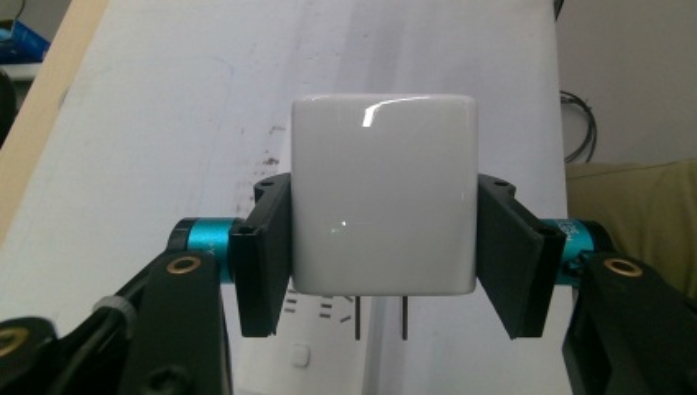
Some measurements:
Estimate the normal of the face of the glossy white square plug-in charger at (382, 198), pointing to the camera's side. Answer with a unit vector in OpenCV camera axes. [-0.02, 0.03, -1.00]
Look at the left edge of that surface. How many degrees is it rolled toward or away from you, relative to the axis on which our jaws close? away by 1°
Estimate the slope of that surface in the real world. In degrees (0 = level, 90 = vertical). 23°
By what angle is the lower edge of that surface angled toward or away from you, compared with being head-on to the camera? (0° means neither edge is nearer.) away by 2°
